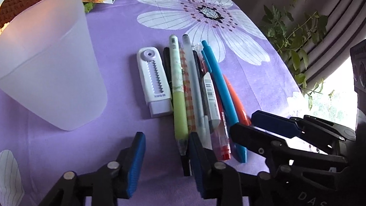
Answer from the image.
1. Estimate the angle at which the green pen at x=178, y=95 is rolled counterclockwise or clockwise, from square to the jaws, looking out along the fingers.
4 degrees CCW
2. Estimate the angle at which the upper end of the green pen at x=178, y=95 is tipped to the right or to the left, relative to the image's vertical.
5 degrees left
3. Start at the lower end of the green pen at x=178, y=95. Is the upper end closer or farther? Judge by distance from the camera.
Farther
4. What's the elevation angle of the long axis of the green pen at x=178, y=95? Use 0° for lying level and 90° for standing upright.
0 degrees
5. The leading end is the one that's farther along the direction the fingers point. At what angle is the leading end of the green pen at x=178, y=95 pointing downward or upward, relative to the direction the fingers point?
50 degrees up
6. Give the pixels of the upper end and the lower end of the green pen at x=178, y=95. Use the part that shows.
x=172, y=34 and x=183, y=155
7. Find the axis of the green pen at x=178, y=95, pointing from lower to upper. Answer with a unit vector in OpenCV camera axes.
[-0.09, -0.92, 0.38]
